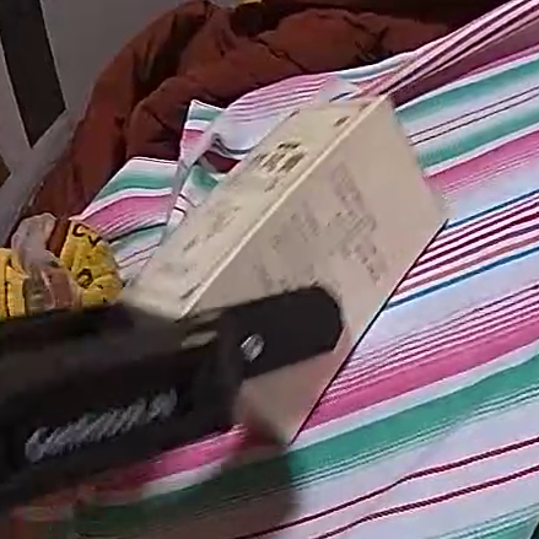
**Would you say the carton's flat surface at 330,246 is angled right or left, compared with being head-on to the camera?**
Right

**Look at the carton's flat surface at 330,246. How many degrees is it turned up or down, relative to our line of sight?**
Down by 2 degrees

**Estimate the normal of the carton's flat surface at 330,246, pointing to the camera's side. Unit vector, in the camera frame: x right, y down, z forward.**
[0.56, 0.04, -0.83]

